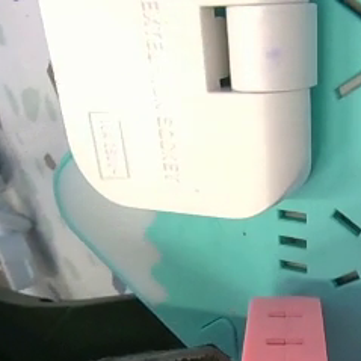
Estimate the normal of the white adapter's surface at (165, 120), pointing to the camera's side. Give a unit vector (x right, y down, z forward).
(-0.58, 0.27, -0.77)
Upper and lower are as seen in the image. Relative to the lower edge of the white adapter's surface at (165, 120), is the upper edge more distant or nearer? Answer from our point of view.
Nearer
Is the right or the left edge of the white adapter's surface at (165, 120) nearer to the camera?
Right
